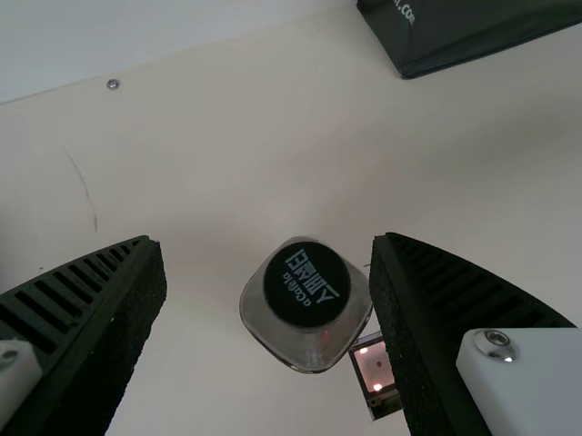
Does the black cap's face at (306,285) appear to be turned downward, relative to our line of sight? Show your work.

Normal (right, down, forward): x=-0.05, y=-0.37, z=-0.93
Result: No.

